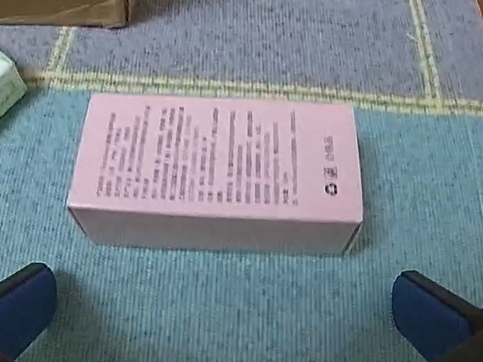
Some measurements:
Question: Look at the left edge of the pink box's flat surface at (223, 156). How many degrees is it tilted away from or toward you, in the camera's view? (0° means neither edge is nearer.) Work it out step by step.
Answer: Normal (right, down, forward): (0.06, -0.44, -0.90)
Result: 2 degrees toward

